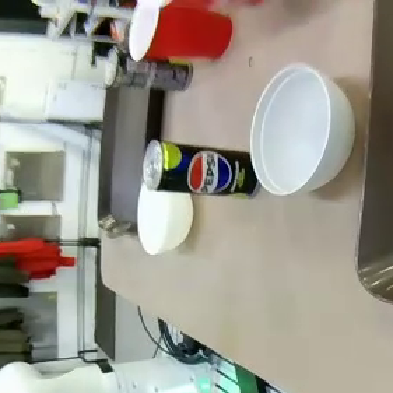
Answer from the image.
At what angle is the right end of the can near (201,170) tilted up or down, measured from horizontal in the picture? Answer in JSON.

{"direction": "down", "degrees": 5}

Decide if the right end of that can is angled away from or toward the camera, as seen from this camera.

Away

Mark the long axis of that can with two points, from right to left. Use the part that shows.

(259,176) and (143,165)

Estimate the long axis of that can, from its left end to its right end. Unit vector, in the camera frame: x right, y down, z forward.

[0.92, 0.07, 0.38]

